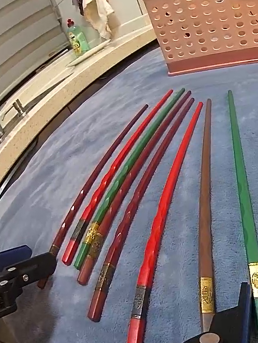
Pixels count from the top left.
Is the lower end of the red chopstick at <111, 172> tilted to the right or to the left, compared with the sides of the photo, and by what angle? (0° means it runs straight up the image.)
32 degrees to the left
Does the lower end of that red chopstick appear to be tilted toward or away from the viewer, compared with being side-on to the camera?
toward the viewer
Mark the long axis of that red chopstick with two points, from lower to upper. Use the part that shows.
<64, 264> and <172, 90>
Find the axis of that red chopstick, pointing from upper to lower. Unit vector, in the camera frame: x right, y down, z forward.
x=-0.44, y=0.73, z=-0.53
